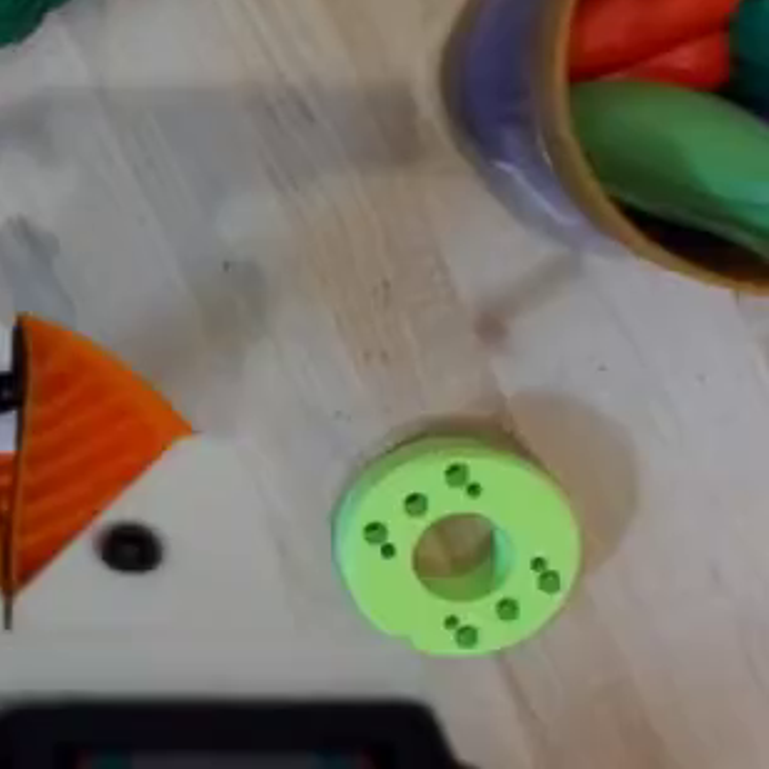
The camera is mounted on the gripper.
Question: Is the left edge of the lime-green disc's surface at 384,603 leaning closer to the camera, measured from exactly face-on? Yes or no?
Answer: Yes

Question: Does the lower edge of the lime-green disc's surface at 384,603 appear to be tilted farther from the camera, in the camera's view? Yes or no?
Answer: Yes

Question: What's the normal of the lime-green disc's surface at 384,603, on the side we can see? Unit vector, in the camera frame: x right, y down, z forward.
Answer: (0.28, 0.27, -0.92)

